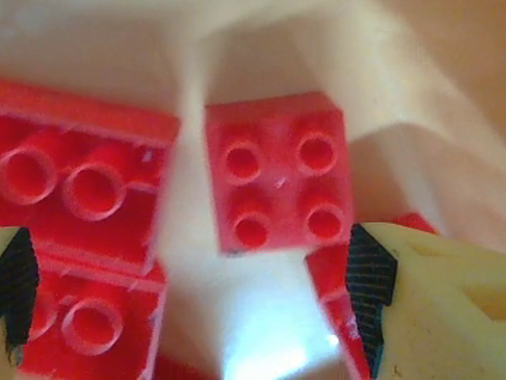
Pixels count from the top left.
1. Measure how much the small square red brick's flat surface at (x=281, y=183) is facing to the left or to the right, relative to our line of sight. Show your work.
Normal (right, down, forward): (0.04, 0.32, -0.95)
Result: 6 degrees to the right
